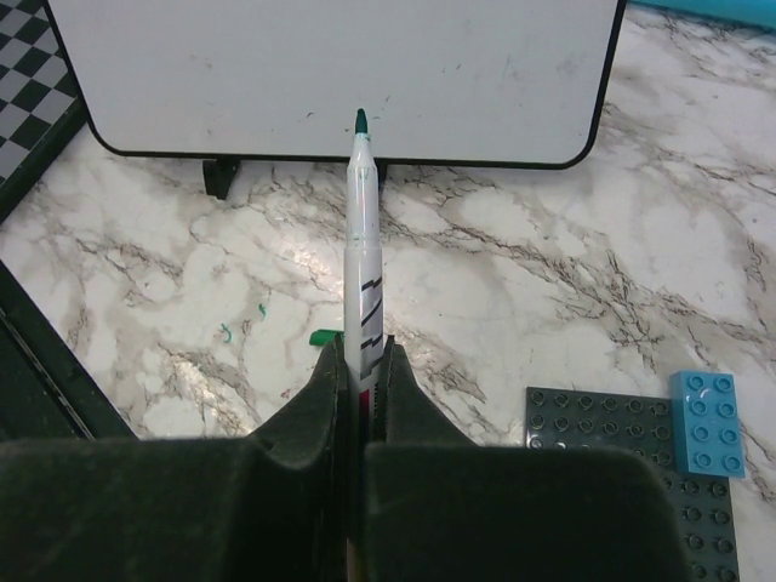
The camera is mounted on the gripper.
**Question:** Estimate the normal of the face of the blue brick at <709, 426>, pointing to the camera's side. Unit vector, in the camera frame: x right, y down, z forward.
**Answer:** (-0.17, -0.37, -0.91)

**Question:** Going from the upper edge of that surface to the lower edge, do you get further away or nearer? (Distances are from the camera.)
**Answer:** nearer

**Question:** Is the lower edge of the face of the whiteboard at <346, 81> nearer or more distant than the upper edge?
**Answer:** more distant

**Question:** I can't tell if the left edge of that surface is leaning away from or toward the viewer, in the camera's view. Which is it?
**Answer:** away from the viewer

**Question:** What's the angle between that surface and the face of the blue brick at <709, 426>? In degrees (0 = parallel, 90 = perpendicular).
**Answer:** 62°

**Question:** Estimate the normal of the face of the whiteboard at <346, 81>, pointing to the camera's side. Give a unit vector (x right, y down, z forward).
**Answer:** (-0.13, 0.64, -0.75)

